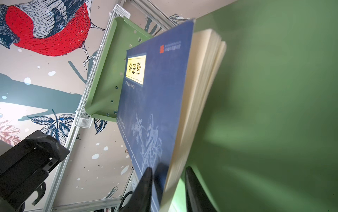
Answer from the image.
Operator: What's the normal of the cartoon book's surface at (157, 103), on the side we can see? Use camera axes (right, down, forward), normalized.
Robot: [-0.85, -0.09, -0.52]
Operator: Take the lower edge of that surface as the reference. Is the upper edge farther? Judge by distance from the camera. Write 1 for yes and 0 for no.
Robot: 1
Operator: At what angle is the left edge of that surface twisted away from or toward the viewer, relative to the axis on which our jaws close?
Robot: 59 deg away.
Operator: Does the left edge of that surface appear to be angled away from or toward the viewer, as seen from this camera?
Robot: Away.
